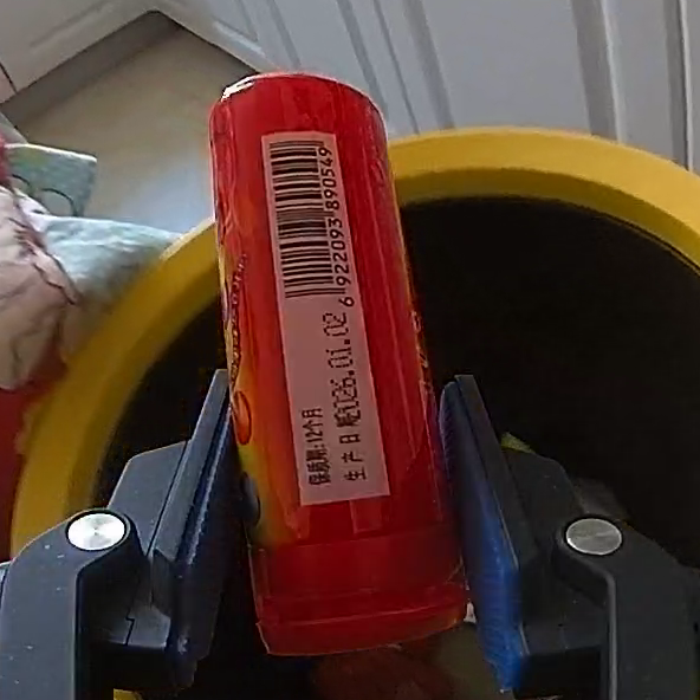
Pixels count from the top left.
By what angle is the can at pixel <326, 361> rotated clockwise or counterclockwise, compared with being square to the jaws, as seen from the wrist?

11 degrees counterclockwise

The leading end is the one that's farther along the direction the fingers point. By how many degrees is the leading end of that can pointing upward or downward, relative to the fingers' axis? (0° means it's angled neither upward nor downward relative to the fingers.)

52 degrees upward

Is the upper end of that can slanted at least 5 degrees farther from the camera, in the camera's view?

yes

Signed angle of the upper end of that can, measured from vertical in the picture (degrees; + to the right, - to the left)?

-8

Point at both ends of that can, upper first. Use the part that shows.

<285, 72> and <370, 648>

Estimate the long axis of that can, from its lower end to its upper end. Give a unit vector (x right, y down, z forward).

(-0.15, -0.97, 0.21)

